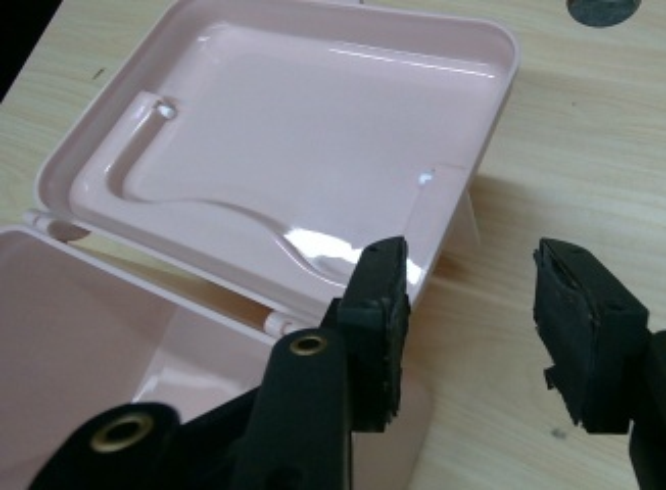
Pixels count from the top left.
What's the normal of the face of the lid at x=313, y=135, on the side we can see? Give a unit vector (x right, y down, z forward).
[-0.40, -0.35, -0.85]

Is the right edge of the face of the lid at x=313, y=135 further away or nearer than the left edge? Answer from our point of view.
Nearer.

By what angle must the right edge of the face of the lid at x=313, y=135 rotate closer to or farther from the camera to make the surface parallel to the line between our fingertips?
Turn it 12° farther from the camera.

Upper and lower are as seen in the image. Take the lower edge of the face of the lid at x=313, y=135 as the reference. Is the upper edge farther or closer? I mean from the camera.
Farther.

